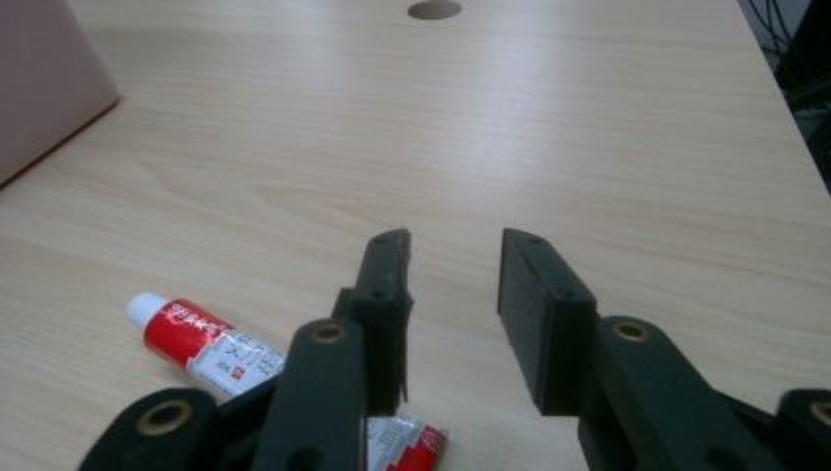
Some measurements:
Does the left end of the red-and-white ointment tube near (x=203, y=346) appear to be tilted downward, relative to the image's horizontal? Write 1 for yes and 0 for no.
0

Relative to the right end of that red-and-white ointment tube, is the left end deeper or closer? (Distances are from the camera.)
deeper

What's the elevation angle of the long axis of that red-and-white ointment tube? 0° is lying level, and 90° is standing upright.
4 degrees

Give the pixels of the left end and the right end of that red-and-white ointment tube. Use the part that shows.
(x=129, y=303) and (x=271, y=385)

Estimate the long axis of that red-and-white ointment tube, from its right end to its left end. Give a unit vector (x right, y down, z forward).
x=-0.89, y=-0.34, z=0.31

